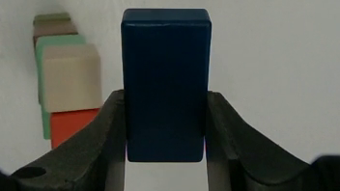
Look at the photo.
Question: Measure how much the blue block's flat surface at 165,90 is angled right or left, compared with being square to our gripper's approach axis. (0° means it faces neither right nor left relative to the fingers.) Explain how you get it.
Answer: Normal (right, down, forward): (0.05, 0.51, -0.86)
Fingers: (0.01, -0.85, 0.53)
Result: 4 degrees right.

